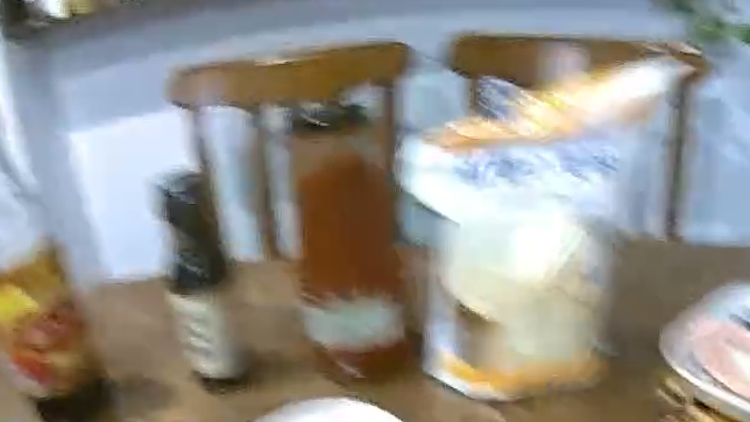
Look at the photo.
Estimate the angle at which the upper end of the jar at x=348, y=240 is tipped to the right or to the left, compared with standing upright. 1 degree right
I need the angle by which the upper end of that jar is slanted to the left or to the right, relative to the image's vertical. 6 degrees left
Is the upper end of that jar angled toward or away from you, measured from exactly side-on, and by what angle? 12 degrees toward
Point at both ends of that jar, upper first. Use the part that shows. x=335, y=101 and x=364, y=380
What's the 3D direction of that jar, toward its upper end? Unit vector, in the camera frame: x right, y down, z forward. (-0.09, -0.98, -0.16)
